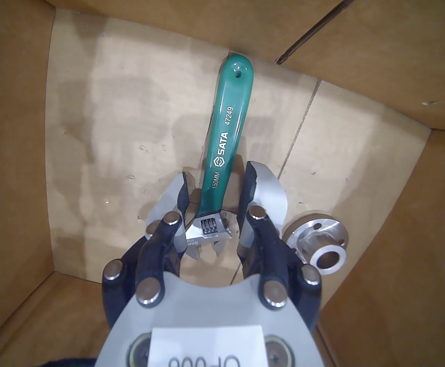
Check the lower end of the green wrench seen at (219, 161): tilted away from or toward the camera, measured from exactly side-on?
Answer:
Away from the camera.
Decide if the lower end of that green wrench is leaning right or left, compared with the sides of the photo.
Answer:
Left.
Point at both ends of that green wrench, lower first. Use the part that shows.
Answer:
(200, 260) and (238, 54)
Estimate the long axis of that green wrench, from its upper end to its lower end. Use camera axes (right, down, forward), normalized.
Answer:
(-0.19, 0.91, 0.36)
